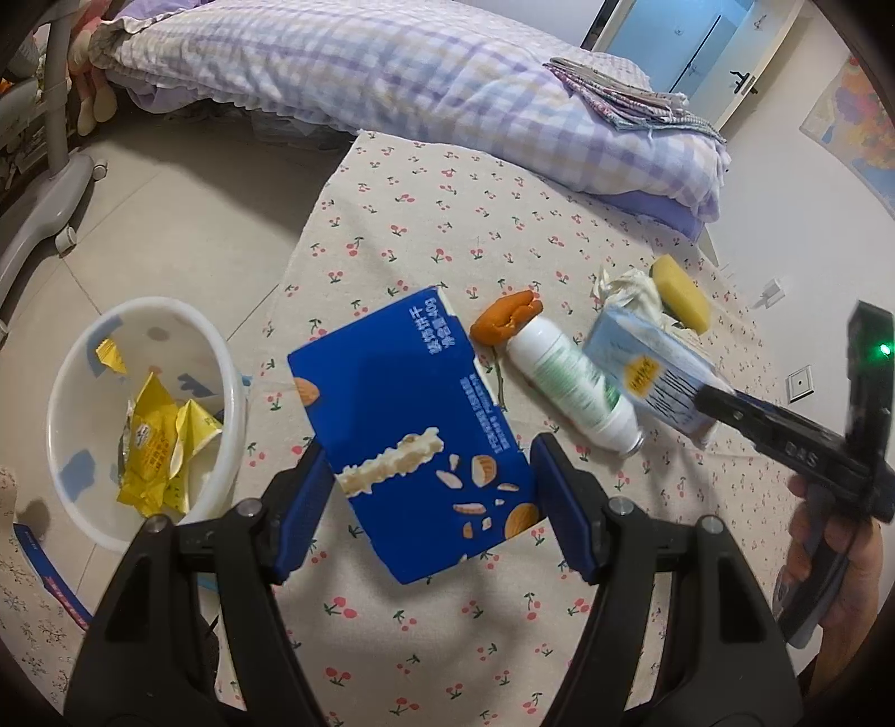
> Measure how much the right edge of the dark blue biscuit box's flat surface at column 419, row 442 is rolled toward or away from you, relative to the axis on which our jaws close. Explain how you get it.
Normal (right, down, forward): (0.05, -0.09, -1.00)
Line between the fingertips: (1.00, 0.01, 0.05)
Result: 0°
